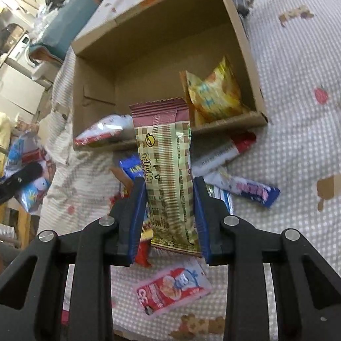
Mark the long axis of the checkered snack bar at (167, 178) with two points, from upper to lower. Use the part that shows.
(159, 100) and (175, 257)
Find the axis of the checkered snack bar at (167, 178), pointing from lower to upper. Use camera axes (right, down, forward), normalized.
(-0.09, -0.95, -0.31)
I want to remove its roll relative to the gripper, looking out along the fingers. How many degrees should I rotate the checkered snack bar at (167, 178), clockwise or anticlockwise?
Turn it 5 deg clockwise.
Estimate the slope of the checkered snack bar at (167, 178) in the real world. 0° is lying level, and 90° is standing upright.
33 deg.
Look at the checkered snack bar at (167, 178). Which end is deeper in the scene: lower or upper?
The lower end.
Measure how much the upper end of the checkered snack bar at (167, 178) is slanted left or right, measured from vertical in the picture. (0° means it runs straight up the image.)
6 deg left.
